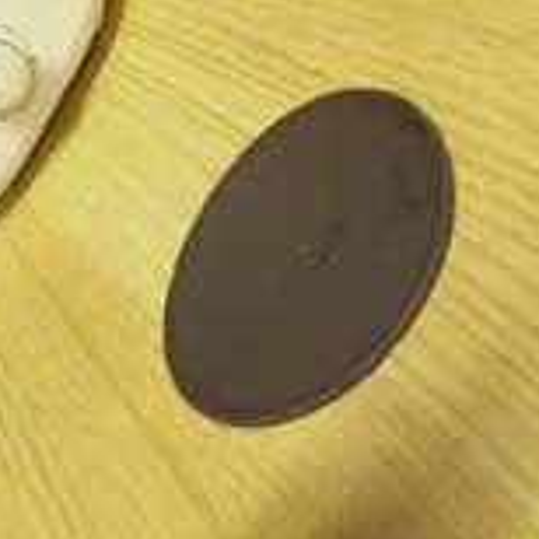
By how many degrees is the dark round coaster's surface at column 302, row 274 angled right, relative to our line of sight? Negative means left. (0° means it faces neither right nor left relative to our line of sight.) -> -43
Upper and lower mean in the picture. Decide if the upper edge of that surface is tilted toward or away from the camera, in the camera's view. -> away
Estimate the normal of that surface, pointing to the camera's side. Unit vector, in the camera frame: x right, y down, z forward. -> [-0.65, -0.38, -0.66]
